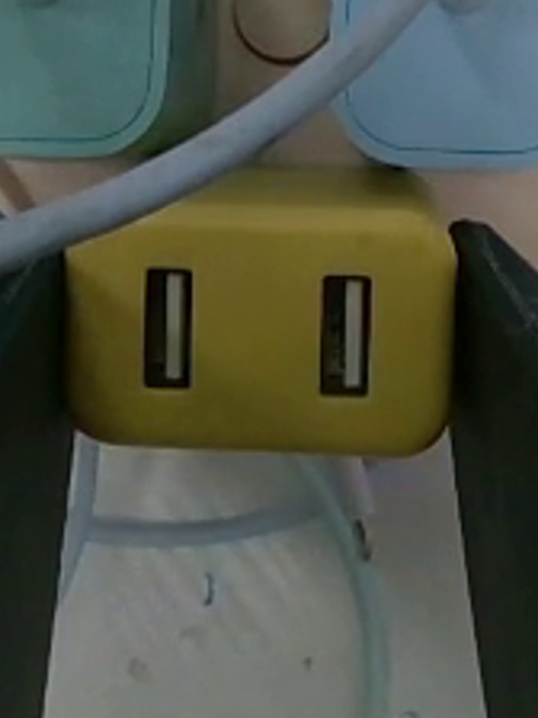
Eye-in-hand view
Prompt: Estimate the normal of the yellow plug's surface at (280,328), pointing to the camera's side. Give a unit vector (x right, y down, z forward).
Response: x=-0.01, y=0.20, z=-0.98

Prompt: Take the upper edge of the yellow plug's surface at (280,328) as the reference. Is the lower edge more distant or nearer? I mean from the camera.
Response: More distant.

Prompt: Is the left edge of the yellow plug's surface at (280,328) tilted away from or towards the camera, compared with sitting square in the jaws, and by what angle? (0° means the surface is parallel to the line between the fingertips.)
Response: 0 degrees.

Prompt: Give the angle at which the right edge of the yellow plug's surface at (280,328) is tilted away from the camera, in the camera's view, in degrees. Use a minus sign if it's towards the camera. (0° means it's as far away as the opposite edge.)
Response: 0

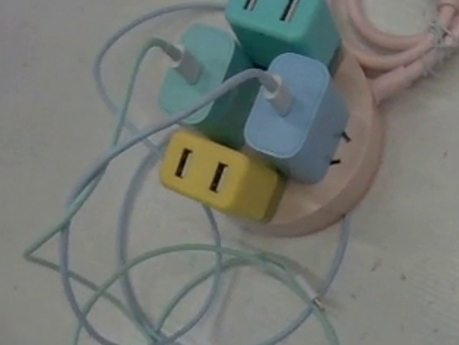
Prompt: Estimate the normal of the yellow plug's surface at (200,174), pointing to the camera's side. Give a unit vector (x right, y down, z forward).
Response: x=-0.41, y=-0.18, z=-0.90

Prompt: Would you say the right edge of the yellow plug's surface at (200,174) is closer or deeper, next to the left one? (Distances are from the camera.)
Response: Closer.

